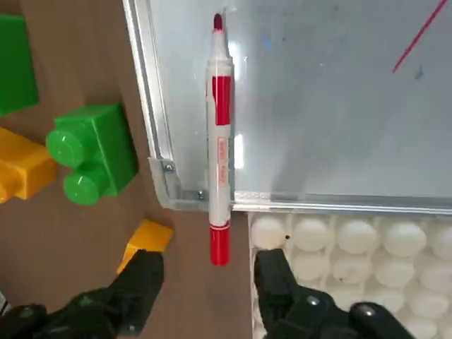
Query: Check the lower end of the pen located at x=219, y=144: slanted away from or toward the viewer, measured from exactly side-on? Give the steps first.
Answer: Ends: lower x=218, y=265; upper x=219, y=13
Axis, upper to lower (right, down, forward): (-0.01, 0.94, 0.35)
Result: Away from the viewer
